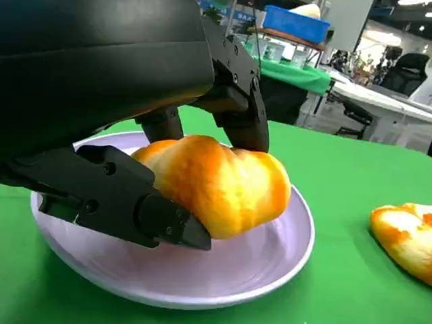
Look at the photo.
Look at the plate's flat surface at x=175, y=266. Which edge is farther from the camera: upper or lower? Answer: upper
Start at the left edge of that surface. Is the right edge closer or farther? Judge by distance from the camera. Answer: farther
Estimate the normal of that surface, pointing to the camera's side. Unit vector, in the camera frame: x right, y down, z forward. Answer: x=0.23, y=-0.87, z=-0.44
